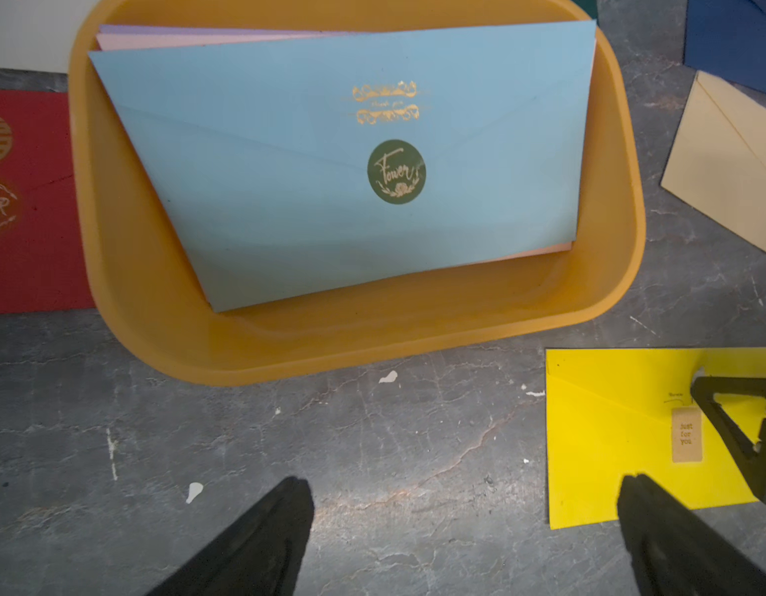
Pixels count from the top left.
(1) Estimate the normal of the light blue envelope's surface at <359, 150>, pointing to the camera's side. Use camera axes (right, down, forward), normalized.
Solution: x=0.05, y=0.46, z=-0.89
